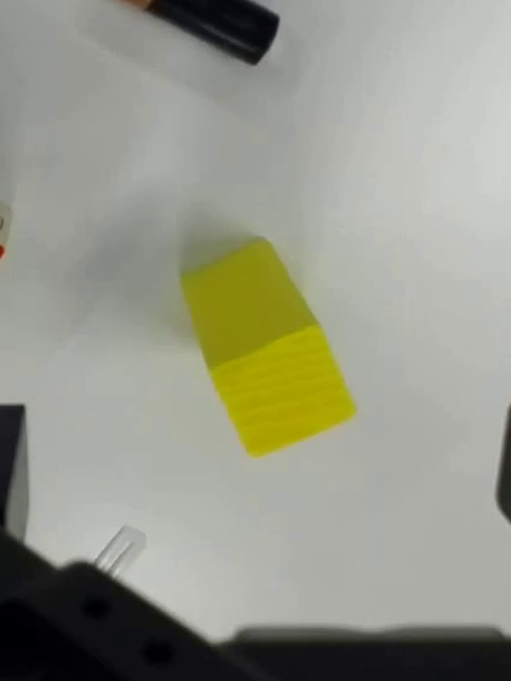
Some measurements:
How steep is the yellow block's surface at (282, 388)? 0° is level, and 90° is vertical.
16 degrees
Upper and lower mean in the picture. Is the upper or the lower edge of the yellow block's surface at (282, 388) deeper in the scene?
lower
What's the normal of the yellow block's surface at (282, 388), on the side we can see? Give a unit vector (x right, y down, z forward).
[0.09, 0.22, -0.97]
